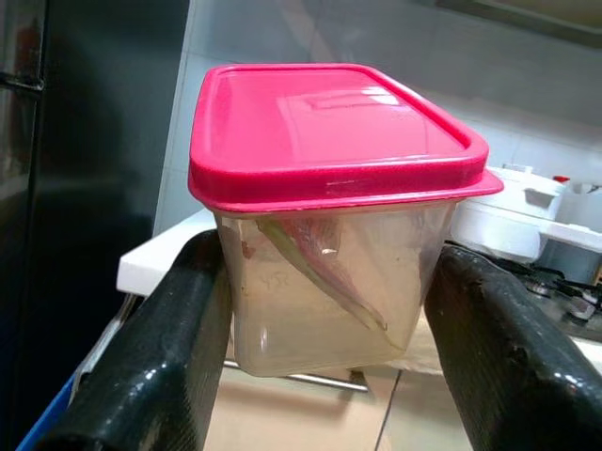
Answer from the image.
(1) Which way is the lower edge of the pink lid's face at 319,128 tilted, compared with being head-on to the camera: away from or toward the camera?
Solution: Toward the camera.
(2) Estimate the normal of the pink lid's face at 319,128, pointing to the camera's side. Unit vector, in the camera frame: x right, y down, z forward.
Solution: x=0.02, y=-0.84, z=-0.53
